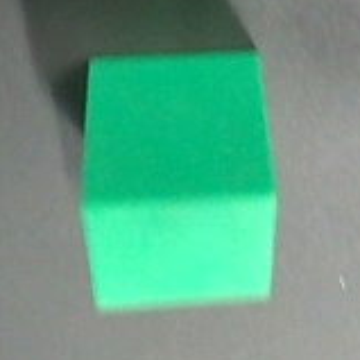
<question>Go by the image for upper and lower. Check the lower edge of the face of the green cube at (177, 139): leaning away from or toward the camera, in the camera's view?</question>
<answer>Toward.</answer>
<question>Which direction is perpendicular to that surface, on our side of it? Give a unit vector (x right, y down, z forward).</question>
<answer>x=-0.02, y=-0.52, z=-0.85</answer>
